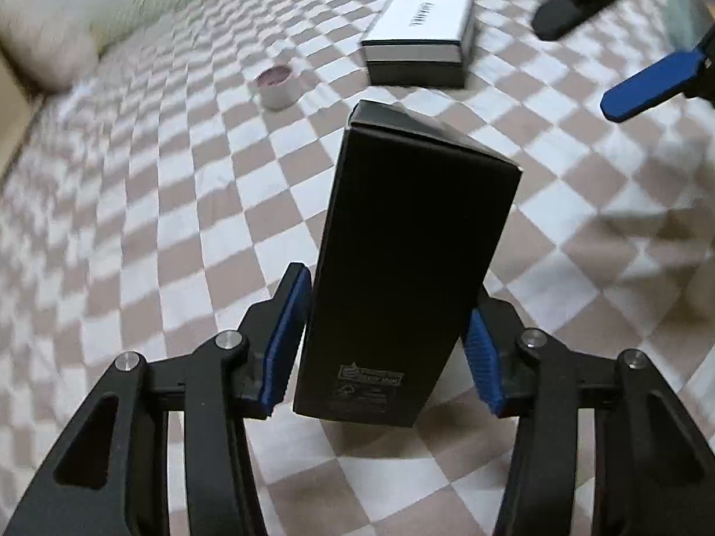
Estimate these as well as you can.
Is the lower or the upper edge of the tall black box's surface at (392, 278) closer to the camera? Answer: upper
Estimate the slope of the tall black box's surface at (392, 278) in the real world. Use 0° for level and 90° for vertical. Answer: 60 degrees
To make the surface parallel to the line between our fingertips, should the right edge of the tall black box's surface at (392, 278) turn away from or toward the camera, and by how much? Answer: turn it 1 degree away from the camera
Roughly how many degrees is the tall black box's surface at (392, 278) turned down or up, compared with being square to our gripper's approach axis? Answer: 2 degrees down
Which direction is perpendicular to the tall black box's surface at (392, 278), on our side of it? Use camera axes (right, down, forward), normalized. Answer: x=-0.05, y=0.52, z=-0.85
